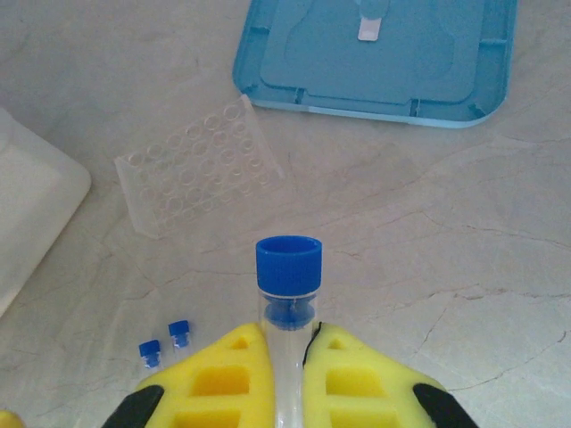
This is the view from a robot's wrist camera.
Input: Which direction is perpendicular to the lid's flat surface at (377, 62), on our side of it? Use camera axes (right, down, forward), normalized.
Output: x=-0.17, y=-0.26, z=-0.95
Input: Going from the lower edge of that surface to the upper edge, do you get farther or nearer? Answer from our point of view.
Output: Farther
